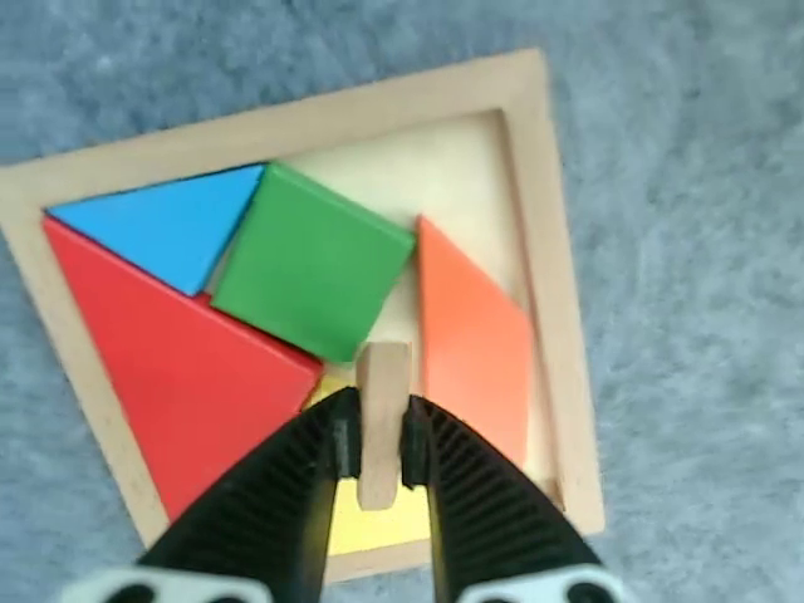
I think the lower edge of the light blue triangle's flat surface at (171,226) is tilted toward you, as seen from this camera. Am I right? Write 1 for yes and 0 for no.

0

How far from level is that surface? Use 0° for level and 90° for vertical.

2°.

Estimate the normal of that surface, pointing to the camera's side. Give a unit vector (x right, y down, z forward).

x=0.02, y=0.27, z=-0.96

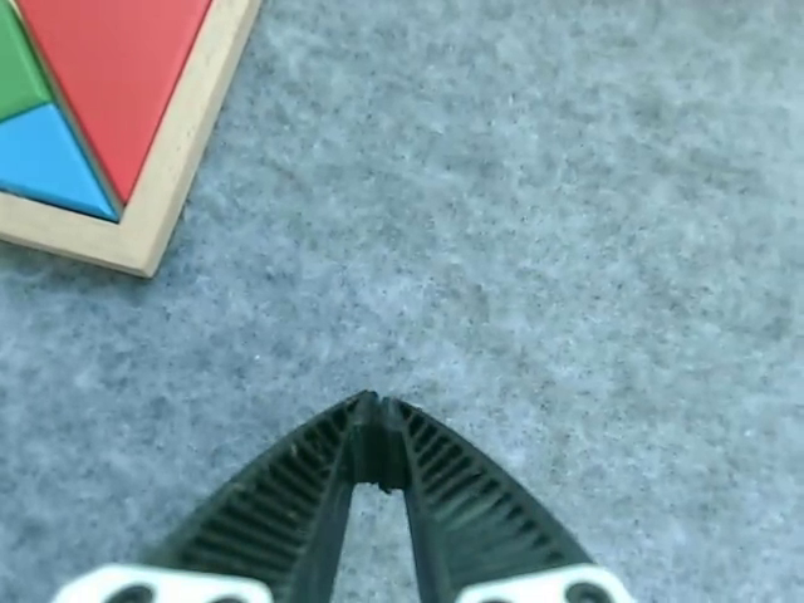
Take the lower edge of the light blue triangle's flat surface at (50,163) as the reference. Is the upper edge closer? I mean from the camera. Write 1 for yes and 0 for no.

0

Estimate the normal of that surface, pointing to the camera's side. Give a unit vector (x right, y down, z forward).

x=0.12, y=-0.22, z=-0.97

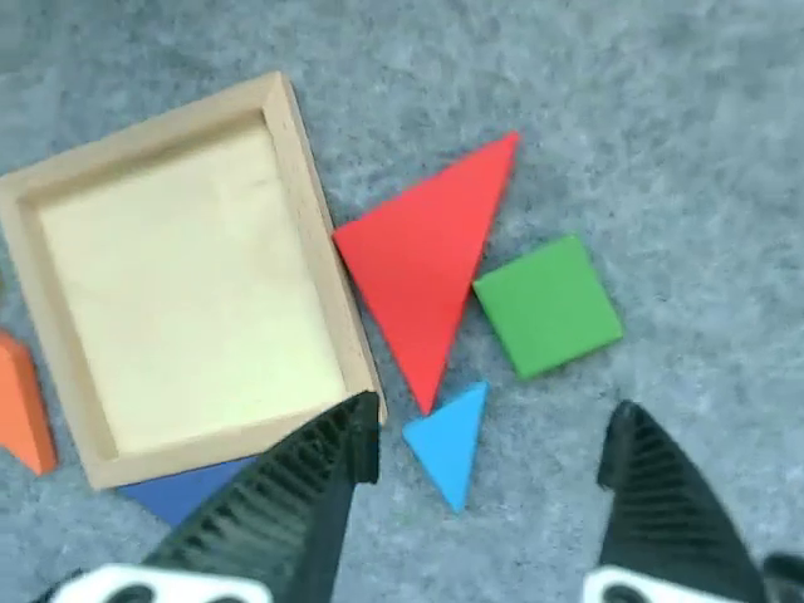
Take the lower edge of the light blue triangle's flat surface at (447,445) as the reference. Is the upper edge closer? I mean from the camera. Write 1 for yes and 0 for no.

1

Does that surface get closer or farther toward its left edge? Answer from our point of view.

Farther.

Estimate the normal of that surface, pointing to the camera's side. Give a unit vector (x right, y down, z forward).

x=-0.25, y=0.15, z=-0.96

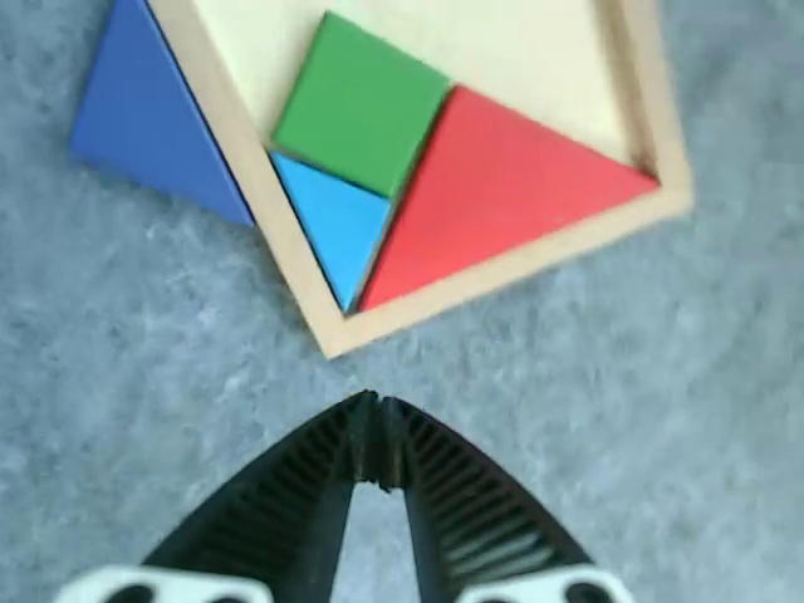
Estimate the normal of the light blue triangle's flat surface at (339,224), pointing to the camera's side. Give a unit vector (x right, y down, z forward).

x=0.16, y=0.28, z=-0.95

